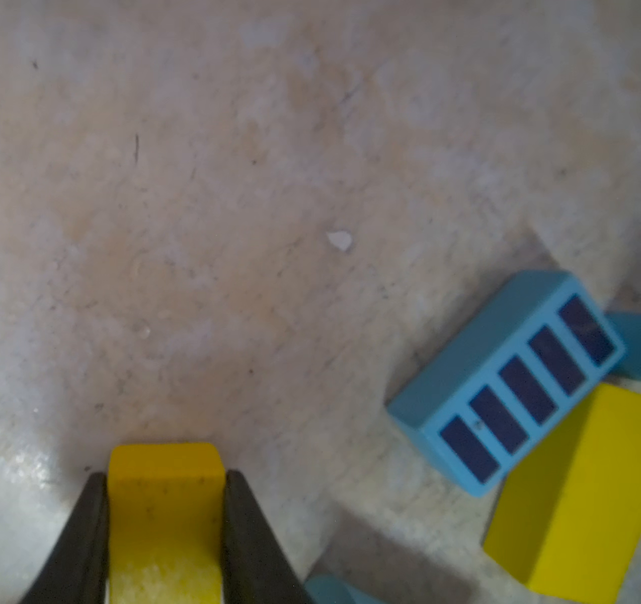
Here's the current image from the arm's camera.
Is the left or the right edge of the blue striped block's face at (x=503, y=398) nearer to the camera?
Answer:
left
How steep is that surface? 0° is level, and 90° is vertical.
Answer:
0°
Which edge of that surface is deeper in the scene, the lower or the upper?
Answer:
lower
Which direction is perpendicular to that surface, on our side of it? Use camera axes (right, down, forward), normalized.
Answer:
(0.48, 0.11, -0.87)
